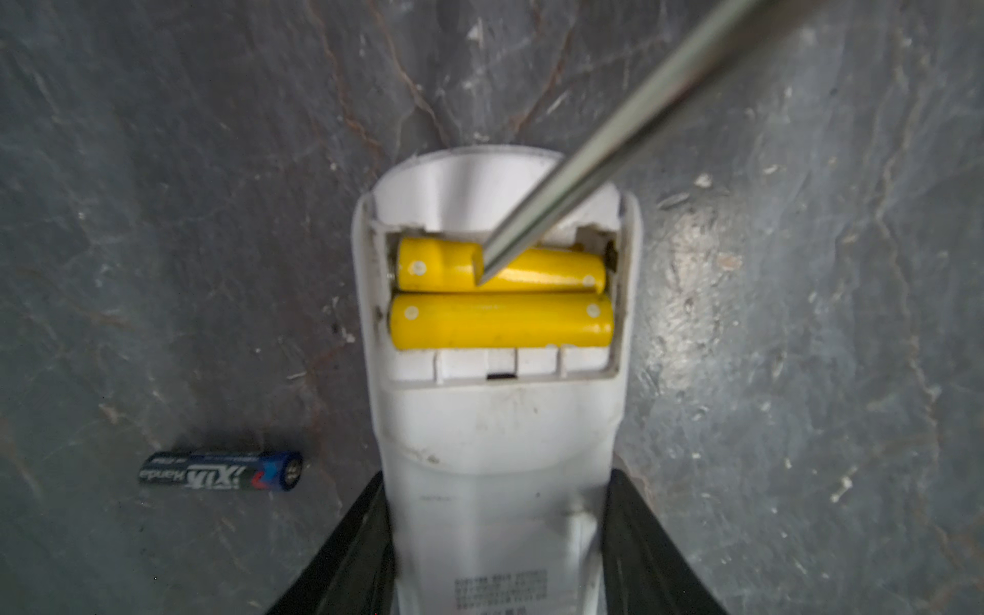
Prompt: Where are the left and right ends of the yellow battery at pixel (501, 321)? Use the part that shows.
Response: (389, 322) and (613, 320)

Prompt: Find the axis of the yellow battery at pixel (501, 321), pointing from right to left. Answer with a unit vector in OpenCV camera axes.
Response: (-1.00, 0.00, -0.03)

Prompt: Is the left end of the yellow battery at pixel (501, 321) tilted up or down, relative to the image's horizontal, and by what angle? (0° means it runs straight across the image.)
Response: 0 degrees.

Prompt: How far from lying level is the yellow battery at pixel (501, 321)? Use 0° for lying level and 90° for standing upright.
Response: 5 degrees.

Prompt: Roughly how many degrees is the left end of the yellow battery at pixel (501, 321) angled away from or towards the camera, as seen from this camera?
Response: Towards by 3 degrees.

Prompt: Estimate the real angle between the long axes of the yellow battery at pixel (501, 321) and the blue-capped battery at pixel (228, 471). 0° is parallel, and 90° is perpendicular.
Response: 6 degrees.

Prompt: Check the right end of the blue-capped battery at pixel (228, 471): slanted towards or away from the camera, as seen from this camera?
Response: Towards.

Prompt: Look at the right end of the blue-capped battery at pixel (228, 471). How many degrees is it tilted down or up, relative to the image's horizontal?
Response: Down by 2 degrees.

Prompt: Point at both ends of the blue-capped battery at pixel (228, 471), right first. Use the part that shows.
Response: (300, 473) and (139, 469)

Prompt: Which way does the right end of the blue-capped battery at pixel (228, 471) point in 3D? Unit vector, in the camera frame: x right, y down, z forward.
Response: (1.00, 0.00, -0.07)

